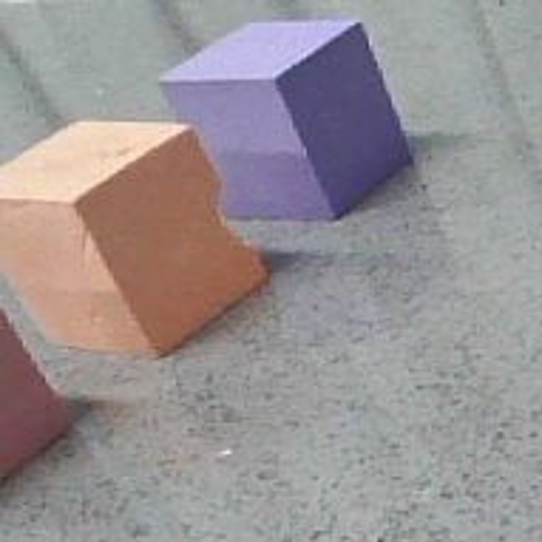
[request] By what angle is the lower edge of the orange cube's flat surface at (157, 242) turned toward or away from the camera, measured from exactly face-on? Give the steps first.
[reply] Normal (right, down, forward): [0.64, 0.01, -0.77]
Result: 1 deg toward
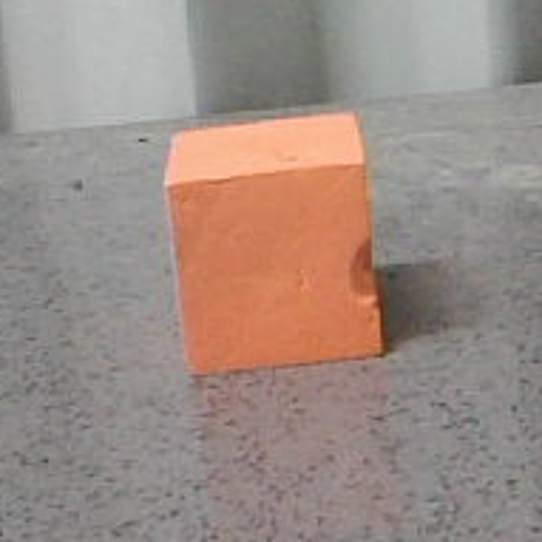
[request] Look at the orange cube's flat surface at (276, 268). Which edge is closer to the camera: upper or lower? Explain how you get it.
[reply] Normal (right, down, forward): [-0.07, 0.25, -0.96]
Result: upper
